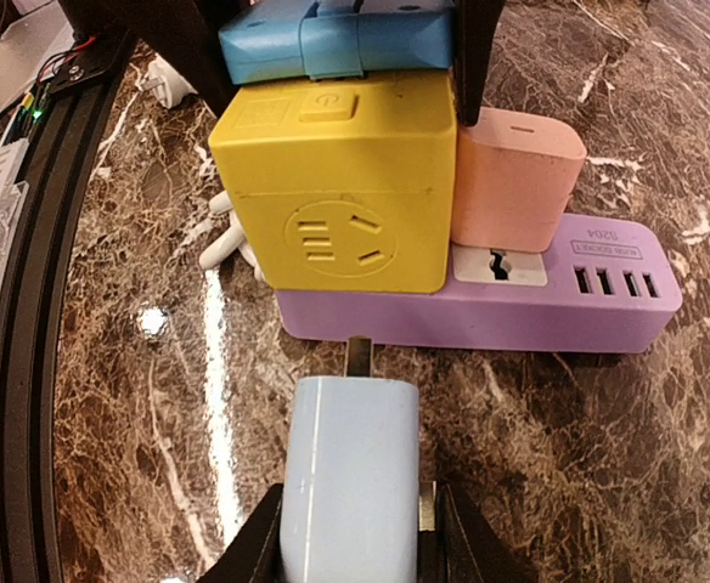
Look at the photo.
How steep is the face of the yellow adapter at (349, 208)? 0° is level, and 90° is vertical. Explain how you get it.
Normal (right, down, forward): [-0.07, 0.80, -0.60]
Up: [-0.05, -0.40, -0.91]
Result: 77°
